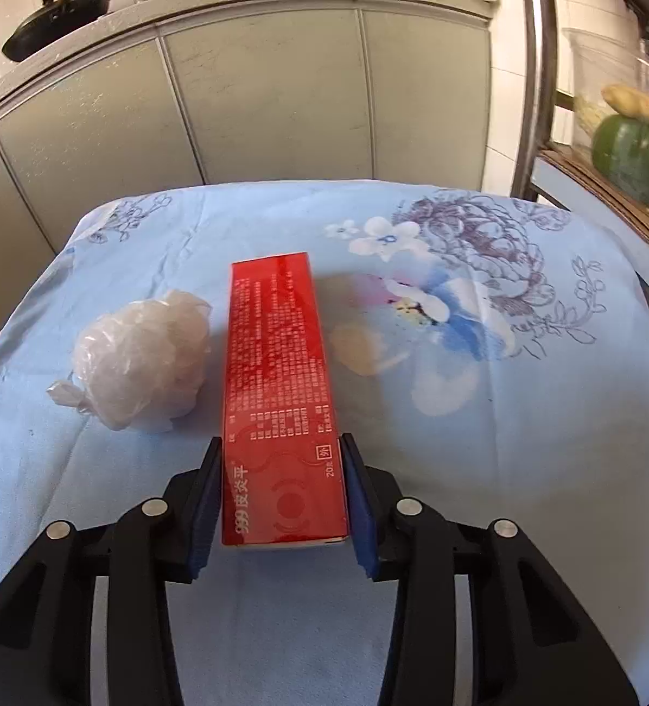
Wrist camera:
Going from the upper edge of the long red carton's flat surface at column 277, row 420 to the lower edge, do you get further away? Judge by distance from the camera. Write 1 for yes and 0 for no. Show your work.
Normal (right, down, forward): (-0.04, -0.57, -0.82)
Result: 0

